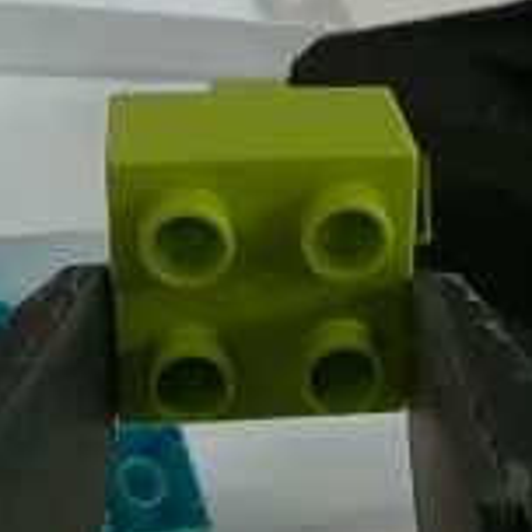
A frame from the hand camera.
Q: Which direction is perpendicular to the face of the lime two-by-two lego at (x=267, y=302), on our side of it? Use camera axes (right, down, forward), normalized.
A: x=0.04, y=0.45, z=-0.89
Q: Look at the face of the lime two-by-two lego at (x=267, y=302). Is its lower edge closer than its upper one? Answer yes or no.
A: No
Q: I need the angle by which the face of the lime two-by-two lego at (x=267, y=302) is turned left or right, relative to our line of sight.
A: 3° right
